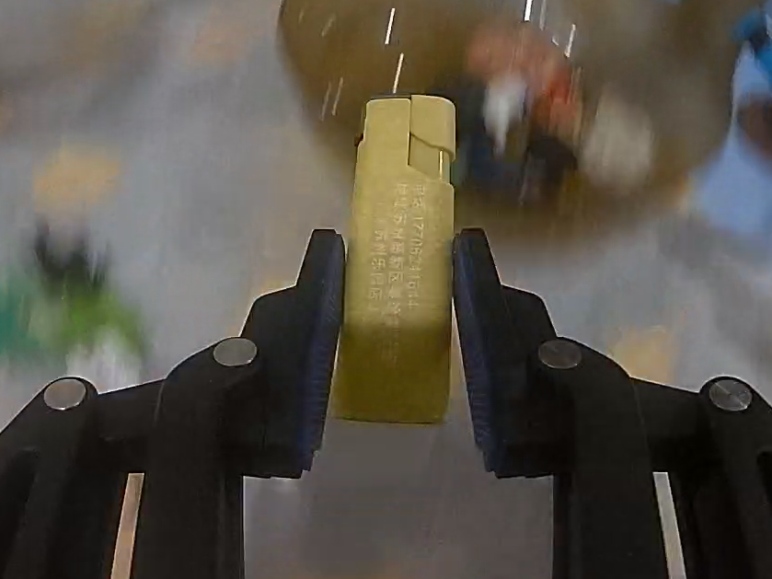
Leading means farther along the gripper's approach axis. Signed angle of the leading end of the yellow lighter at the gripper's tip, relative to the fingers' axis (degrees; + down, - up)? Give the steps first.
Ends: upper (407,95); lower (393,422)
Axis, lower to upper (right, down, forward): [0.05, -0.96, 0.28]
Fingers: [0.00, -0.57, 0.82]
Result: -39
